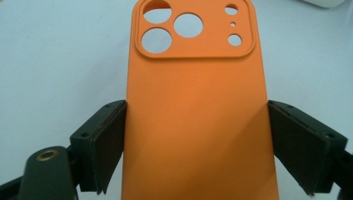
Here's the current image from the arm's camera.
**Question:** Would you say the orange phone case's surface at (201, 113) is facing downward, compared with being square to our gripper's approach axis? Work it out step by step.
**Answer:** Normal (right, down, forward): x=-0.01, y=-0.22, z=-0.98
Fingers: x=0.00, y=-0.30, z=0.95
Result: No

